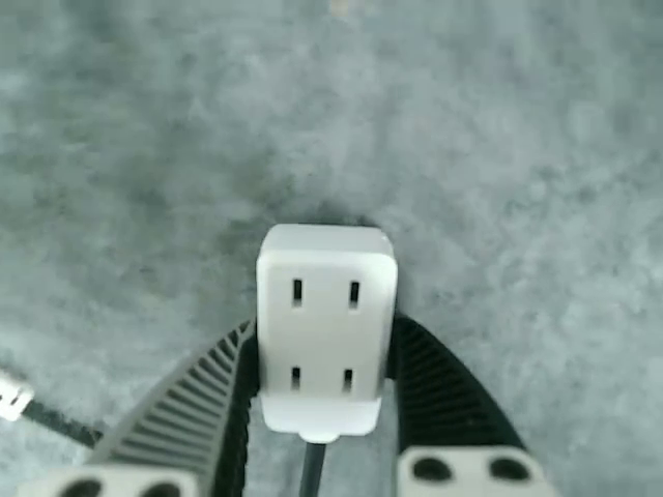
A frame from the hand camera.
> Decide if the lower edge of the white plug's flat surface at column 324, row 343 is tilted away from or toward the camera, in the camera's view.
away from the camera
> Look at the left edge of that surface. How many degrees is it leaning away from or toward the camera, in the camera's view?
4° away from the camera
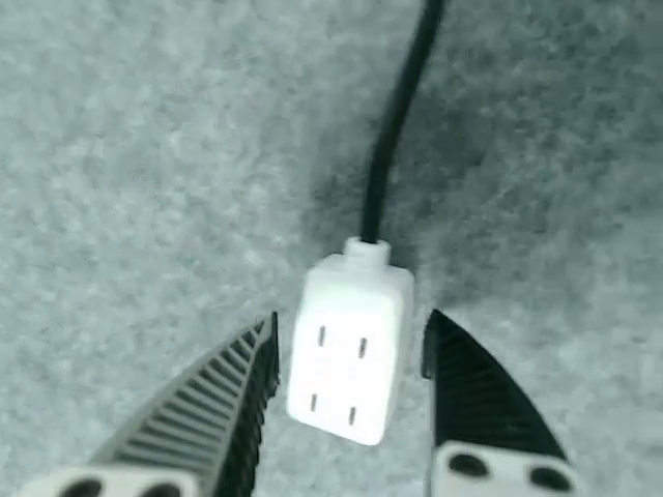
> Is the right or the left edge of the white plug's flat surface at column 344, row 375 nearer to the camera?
the right edge
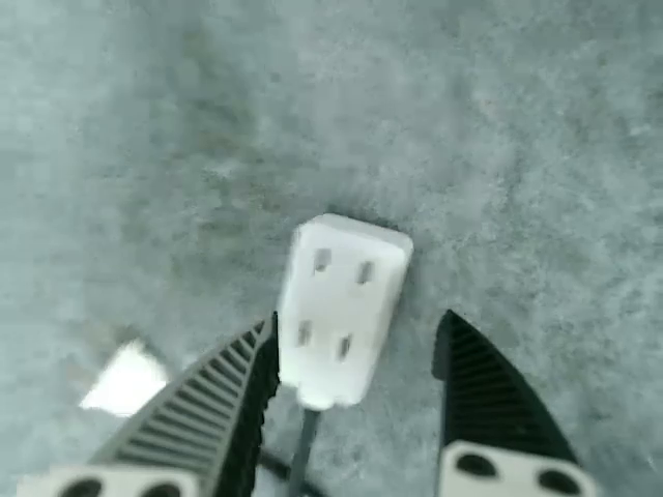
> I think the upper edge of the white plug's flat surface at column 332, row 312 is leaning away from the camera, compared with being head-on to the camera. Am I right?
nope
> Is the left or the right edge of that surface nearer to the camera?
the right edge
